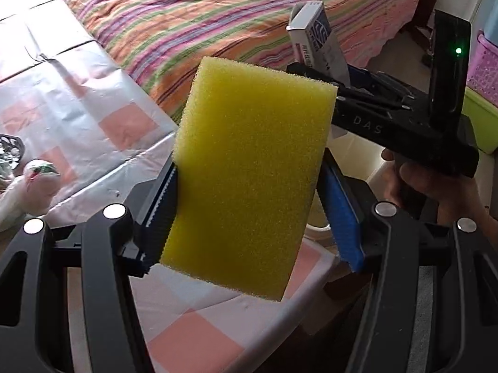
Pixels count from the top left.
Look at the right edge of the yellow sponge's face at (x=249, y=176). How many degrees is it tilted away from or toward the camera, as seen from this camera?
4 degrees toward
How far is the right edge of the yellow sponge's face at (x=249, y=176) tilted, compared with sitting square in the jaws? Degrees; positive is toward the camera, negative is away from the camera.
5
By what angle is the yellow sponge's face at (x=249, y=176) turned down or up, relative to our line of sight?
6 degrees down
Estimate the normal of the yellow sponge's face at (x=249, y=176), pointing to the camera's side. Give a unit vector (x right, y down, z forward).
[-0.08, 0.14, -0.99]
